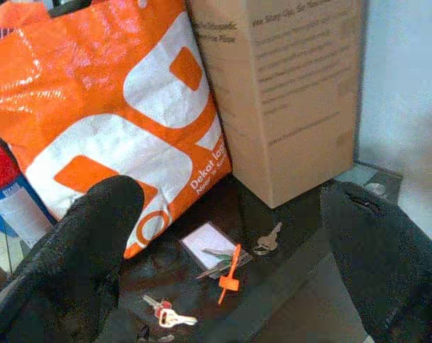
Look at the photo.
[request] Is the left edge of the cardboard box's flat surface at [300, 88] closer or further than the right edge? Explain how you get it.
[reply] Normal (right, down, forward): x=0.40, y=0.45, z=-0.79
Result: Closer.
